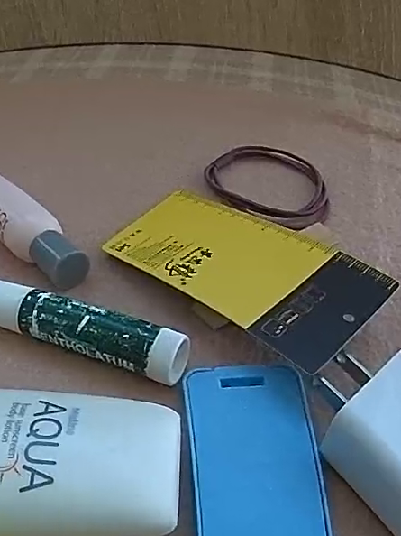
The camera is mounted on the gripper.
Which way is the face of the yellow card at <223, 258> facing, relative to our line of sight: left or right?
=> left
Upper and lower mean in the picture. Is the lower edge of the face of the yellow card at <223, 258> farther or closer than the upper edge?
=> closer
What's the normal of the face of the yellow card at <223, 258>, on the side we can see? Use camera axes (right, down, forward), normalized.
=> x=-0.14, y=-0.80, z=-0.59
